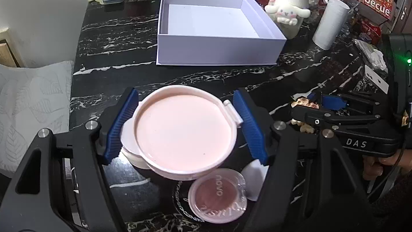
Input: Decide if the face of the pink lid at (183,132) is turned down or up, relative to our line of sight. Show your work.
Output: Normal (right, down, forward): (0.14, -0.48, -0.86)
Result: Up
